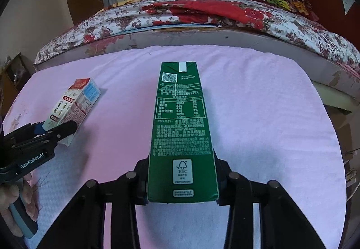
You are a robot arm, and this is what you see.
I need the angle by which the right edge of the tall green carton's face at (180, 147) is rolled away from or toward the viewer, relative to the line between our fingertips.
Toward by 2 deg
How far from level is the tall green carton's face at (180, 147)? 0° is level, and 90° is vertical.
4 deg
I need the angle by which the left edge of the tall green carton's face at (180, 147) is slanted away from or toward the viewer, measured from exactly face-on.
Away by 2 deg
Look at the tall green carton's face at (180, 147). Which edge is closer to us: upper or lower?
Lower
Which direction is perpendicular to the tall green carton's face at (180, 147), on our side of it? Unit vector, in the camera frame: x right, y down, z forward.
x=-0.03, y=-0.55, z=-0.83
